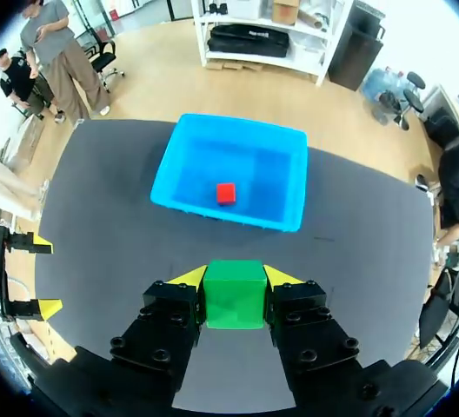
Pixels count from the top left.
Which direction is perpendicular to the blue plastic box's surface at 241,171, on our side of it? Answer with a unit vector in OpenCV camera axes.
(-0.05, -0.19, -0.98)
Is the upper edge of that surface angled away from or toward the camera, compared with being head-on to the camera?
Away from the camera.
